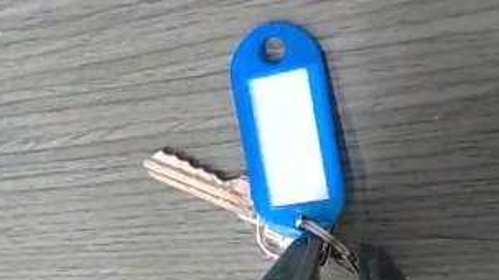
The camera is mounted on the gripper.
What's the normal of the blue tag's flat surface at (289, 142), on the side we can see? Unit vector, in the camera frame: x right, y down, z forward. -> [-0.38, 0.10, -0.92]
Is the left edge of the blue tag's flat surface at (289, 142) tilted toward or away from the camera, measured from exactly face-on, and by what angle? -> away by 19°
